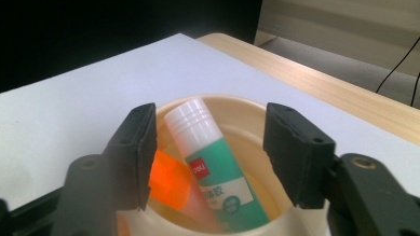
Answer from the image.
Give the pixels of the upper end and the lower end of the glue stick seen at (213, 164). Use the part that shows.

(180, 105) and (251, 231)

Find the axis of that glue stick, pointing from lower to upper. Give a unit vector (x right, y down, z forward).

x=-0.50, y=-0.87, z=0.05

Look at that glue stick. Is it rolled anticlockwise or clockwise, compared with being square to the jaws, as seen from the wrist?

Anticlockwise.

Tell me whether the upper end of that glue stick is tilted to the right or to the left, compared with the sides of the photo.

Left.

